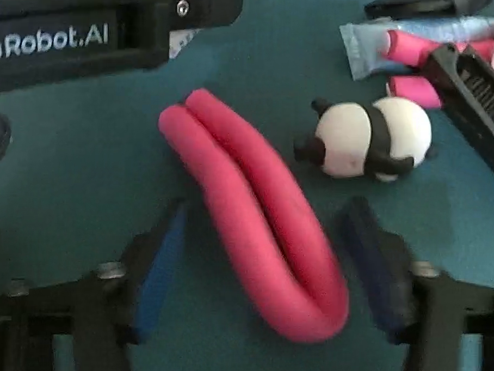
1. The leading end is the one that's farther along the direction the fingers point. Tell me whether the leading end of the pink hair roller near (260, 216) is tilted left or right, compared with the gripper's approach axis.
left
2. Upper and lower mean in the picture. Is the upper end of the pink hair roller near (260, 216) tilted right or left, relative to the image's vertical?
left
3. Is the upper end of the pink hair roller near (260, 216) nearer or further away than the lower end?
further away
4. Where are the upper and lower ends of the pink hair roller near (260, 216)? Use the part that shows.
(196, 90) and (329, 337)
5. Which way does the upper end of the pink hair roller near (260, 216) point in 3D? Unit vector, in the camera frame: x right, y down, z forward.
[-0.42, -0.80, 0.42]
